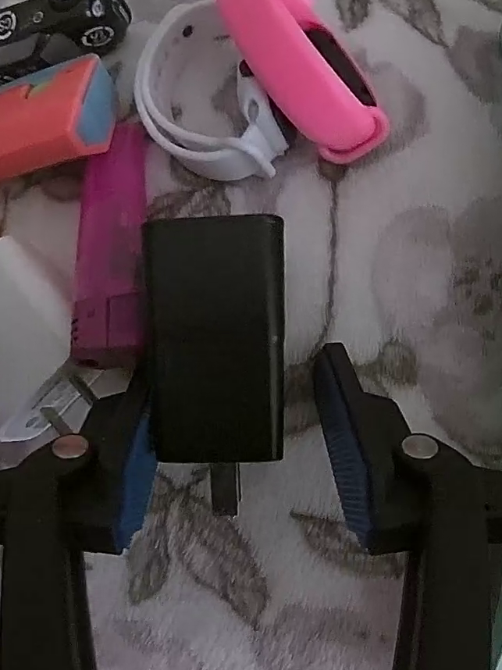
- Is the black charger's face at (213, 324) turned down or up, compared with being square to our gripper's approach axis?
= Up.
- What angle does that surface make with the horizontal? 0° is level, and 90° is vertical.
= 14°.
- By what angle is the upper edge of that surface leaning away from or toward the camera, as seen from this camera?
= 5° toward.
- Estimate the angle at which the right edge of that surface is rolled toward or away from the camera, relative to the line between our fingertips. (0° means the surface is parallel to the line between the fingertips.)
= 1° toward.
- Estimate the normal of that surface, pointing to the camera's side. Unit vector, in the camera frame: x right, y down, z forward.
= (0.01, 0.11, -0.99)
